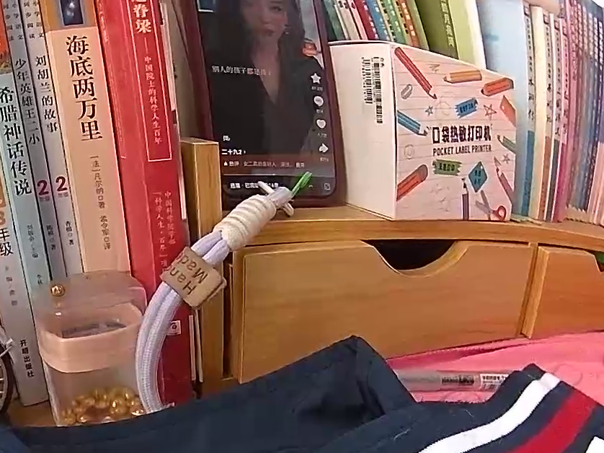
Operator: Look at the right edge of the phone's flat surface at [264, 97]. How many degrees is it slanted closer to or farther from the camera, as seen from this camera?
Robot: 29° farther
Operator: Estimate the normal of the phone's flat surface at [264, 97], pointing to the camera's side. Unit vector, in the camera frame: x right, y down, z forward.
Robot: [0.52, 0.03, -0.85]
